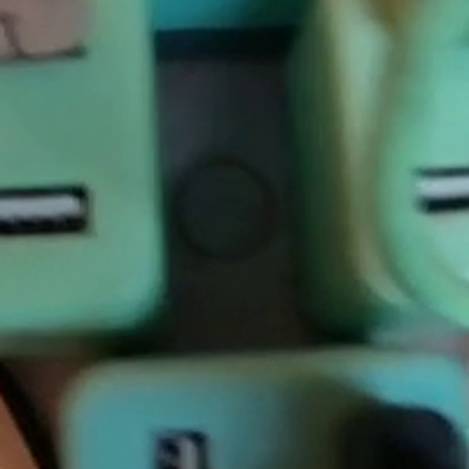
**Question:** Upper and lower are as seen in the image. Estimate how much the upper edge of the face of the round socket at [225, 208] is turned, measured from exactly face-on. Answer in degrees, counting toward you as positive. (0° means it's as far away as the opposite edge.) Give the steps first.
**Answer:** Normal (right, down, forward): (0.13, -0.28, -0.95)
Result: -18

